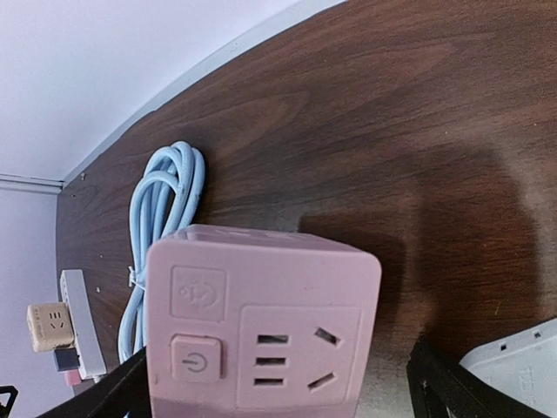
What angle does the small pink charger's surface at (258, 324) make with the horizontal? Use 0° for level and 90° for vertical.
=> 48 degrees.
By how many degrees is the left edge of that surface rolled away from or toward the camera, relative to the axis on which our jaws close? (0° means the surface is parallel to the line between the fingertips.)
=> Toward the camera by 11 degrees.
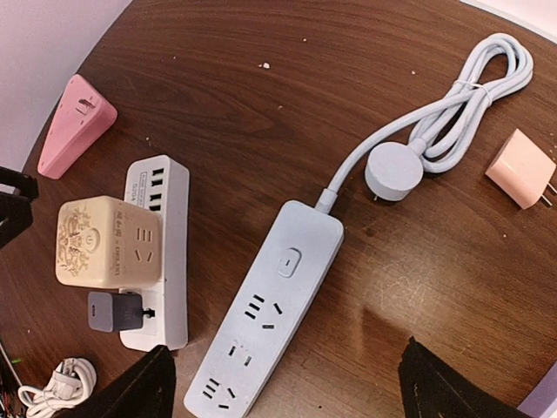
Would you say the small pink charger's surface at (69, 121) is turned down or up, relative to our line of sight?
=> Up.
